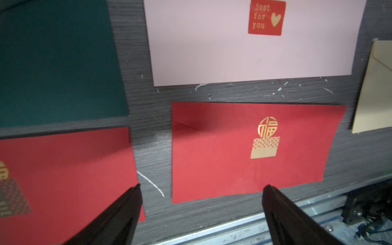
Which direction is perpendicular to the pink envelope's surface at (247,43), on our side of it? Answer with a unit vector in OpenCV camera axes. [0.20, 0.33, -0.92]
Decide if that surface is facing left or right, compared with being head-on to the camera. right
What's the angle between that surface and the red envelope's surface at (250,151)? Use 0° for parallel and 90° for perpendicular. 0 degrees
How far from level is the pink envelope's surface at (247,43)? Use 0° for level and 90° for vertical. 0 degrees
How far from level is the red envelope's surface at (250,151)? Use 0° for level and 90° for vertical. 0 degrees
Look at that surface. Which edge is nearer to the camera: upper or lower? upper
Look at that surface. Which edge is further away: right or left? right
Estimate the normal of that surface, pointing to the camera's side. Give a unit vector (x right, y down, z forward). [0.20, 0.33, -0.92]
